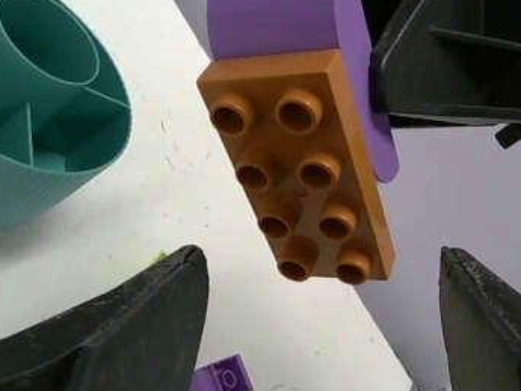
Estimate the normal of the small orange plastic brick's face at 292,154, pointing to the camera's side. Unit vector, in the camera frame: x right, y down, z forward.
x=-0.30, y=0.64, z=-0.71
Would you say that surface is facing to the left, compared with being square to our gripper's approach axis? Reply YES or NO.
YES
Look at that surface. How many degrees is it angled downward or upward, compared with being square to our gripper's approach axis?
up by 10°
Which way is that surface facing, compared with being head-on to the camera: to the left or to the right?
left
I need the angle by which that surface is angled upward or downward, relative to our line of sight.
down by 38°
